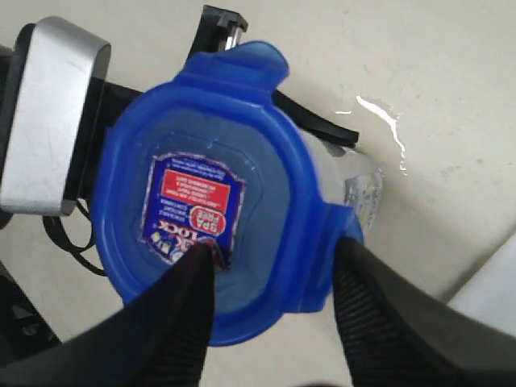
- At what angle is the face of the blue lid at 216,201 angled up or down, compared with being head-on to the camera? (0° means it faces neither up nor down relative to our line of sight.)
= down by 7 degrees
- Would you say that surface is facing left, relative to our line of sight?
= yep
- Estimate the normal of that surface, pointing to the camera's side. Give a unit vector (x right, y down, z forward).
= [-0.41, 0.09, -0.91]
